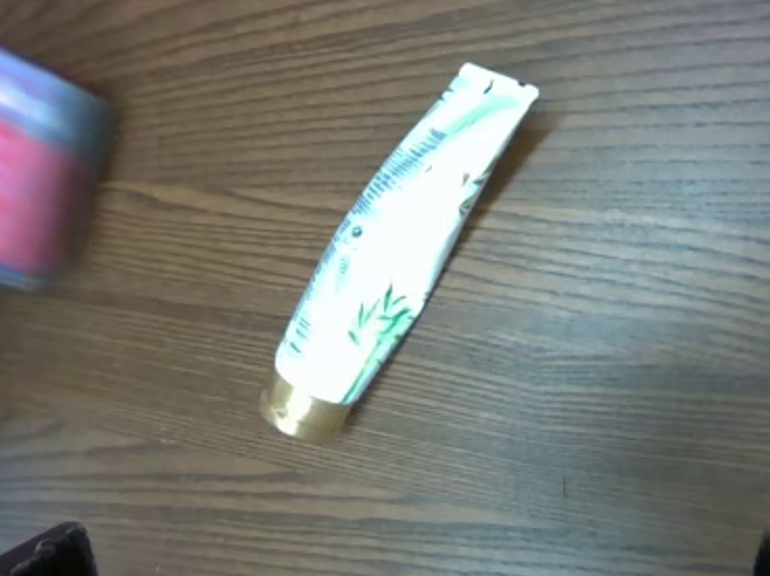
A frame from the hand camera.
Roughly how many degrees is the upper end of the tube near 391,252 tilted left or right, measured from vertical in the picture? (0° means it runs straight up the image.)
31° right

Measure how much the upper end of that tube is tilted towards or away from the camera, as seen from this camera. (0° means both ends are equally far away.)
7° towards

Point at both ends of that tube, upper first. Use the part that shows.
502,66 and 284,433

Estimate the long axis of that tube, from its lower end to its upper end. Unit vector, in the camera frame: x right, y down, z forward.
x=0.51, y=-0.85, z=-0.16

